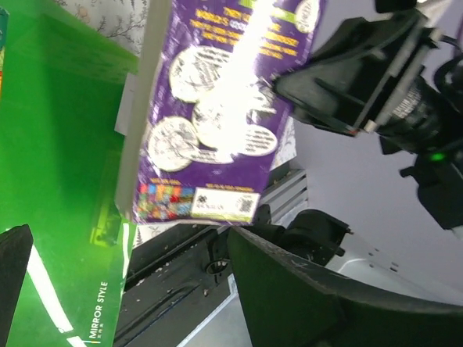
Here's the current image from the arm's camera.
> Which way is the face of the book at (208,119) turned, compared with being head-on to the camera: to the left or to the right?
Right.
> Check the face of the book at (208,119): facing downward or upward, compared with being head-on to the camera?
Down.
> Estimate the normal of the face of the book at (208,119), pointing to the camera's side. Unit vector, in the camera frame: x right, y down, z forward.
(0.55, 0.27, -0.79)
